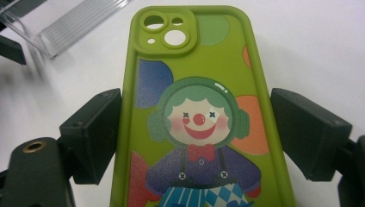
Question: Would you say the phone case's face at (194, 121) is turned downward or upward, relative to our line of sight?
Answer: Upward.

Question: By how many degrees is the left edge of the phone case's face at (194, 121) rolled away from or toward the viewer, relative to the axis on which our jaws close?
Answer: 0°.

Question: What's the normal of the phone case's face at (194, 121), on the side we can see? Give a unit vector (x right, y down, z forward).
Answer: (0.02, -0.41, -0.91)

